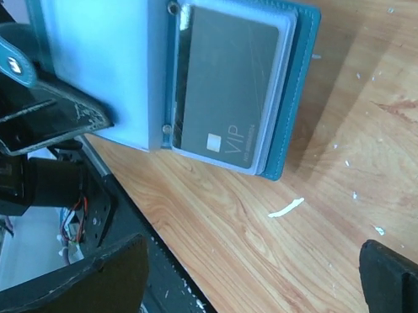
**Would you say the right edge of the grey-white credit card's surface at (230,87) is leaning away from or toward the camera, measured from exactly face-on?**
toward the camera

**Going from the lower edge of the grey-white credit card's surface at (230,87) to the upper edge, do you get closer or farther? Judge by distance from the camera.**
closer

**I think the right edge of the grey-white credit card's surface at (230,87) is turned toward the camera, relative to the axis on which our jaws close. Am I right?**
yes

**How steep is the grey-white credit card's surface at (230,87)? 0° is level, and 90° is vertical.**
42 degrees

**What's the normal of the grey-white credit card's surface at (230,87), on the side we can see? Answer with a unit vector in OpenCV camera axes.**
[-0.34, 0.40, -0.85]

